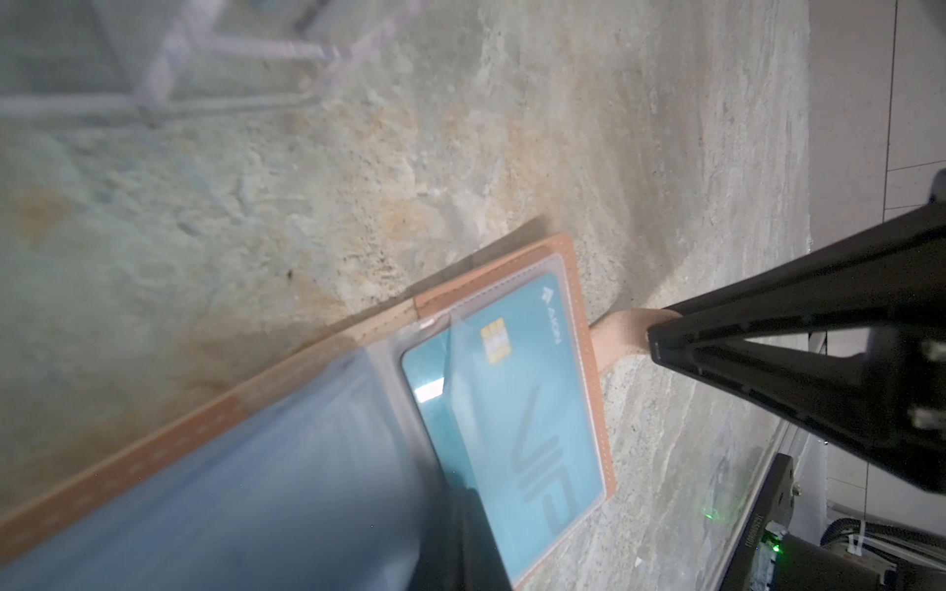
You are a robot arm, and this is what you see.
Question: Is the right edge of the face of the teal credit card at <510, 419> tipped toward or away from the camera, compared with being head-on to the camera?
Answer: away

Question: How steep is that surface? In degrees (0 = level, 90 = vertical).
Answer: 3 degrees

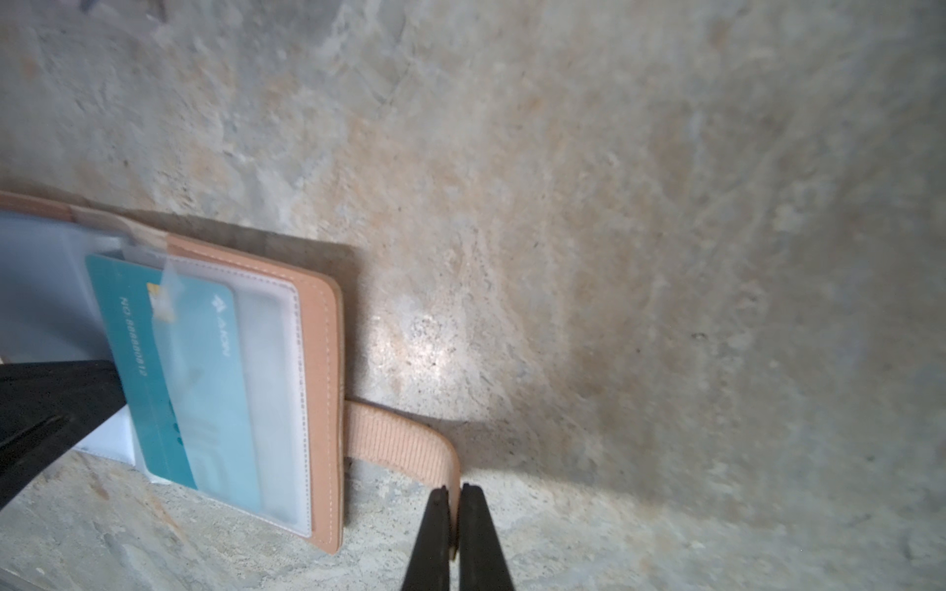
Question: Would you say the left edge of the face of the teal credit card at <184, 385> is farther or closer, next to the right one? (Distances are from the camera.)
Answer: farther

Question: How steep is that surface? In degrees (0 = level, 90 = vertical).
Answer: 2 degrees

